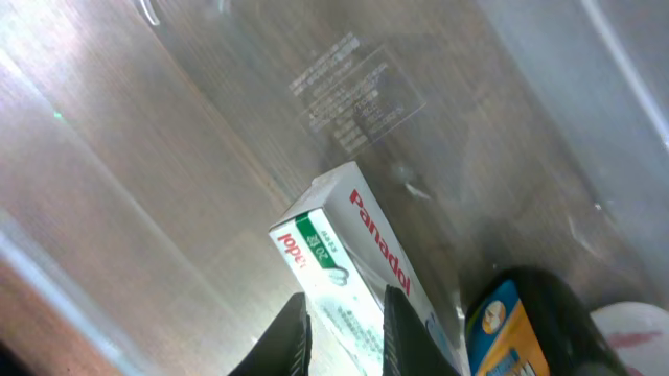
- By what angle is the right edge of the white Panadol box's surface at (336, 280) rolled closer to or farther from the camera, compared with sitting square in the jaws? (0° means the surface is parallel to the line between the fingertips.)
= Closer by 11 degrees.
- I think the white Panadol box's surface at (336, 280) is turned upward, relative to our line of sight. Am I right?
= Nope.
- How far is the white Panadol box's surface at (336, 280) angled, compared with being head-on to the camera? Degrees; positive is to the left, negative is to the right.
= 13
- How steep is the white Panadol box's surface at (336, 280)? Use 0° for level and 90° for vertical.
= 2 degrees.
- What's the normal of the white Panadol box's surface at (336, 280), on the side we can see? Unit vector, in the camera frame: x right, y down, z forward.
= [-0.20, 0.29, -0.94]
